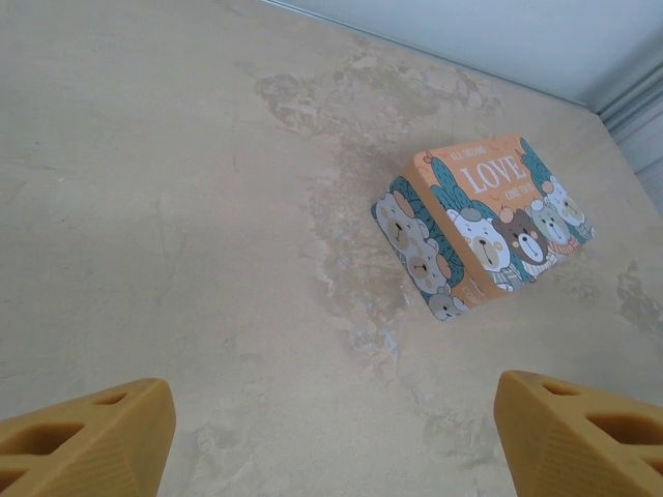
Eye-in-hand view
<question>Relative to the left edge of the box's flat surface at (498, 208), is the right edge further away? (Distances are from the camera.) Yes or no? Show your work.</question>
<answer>Normal (right, down, forward): (0.42, -0.47, -0.78)
Result: Yes</answer>
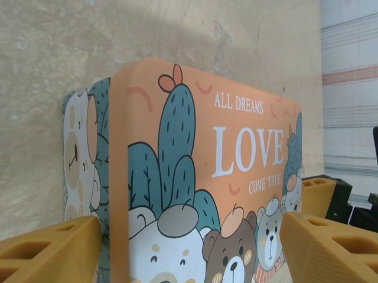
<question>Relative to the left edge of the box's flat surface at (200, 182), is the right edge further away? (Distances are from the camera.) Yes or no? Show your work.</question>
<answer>Normal (right, down, forward): (0.73, 0.02, -0.69)
Result: Yes</answer>
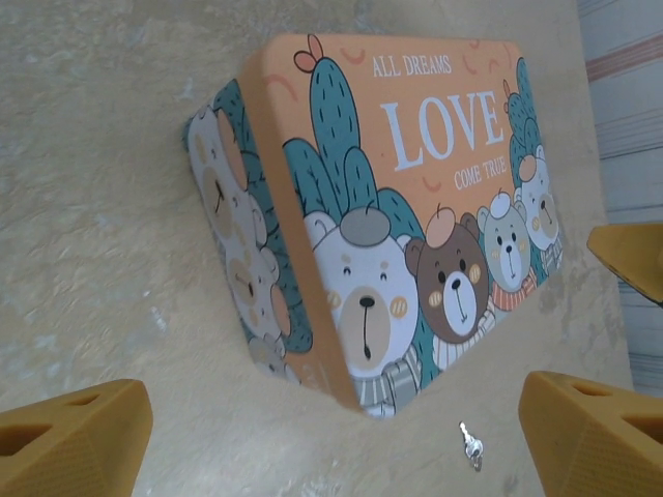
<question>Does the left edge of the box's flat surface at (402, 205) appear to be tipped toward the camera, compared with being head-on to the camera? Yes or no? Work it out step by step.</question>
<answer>Normal (right, down, forward): (0.63, -0.06, -0.77)
Result: Yes</answer>
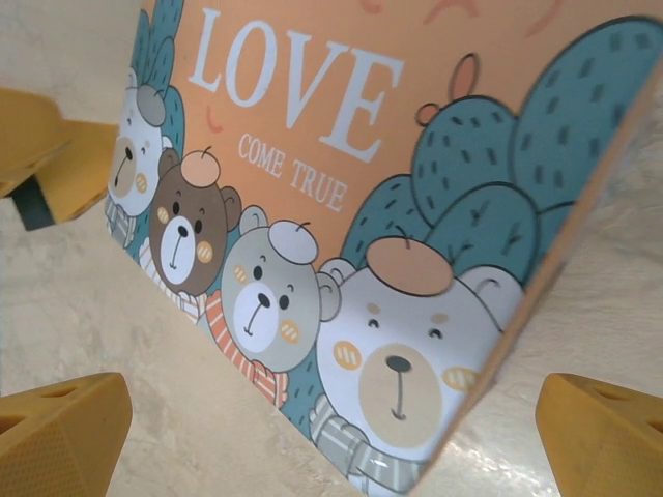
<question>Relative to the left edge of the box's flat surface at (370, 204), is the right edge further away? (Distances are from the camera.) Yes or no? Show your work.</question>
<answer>Normal (right, down, forward): (-0.62, 0.05, -0.78)
Result: No</answer>
